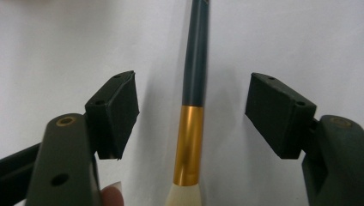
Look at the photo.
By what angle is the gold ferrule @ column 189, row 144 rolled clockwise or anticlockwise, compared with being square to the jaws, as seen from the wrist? clockwise by 5 degrees
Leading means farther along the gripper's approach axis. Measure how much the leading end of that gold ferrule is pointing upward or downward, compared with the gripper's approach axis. up by 74 degrees
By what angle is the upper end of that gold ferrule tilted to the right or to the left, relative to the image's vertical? right by 5 degrees
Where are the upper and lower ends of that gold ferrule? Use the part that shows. column 192, row 106 and column 185, row 186
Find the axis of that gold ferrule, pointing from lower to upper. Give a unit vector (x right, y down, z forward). [0.08, -1.00, -0.02]
